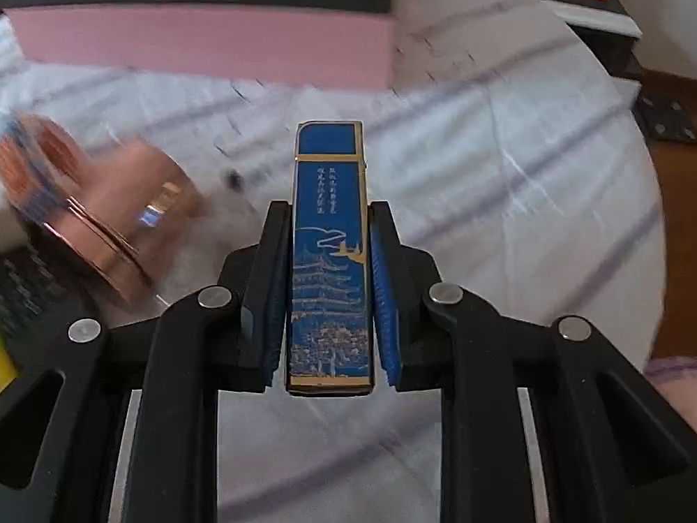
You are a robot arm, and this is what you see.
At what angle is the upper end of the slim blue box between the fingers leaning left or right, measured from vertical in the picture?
0 degrees
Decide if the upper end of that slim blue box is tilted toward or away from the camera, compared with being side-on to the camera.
away from the camera
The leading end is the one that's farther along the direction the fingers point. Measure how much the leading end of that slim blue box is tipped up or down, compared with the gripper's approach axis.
up by 27 degrees
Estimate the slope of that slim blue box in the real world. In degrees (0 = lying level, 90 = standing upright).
1 degree
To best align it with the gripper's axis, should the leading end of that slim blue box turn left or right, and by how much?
turn it left by 1 degree
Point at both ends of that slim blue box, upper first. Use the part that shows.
(331, 121) and (330, 397)
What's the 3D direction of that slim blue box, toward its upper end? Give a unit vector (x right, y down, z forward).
(-0.02, -0.88, 0.47)
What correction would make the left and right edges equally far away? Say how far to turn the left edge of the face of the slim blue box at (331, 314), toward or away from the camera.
turn it toward the camera by 2 degrees
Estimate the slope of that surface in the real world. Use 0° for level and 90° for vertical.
4 degrees
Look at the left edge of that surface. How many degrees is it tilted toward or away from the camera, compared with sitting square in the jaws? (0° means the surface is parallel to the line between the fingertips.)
away from the camera by 3 degrees
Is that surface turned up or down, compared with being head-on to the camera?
up
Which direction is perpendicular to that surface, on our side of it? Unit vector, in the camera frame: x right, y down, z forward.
(0.00, -0.44, -0.90)
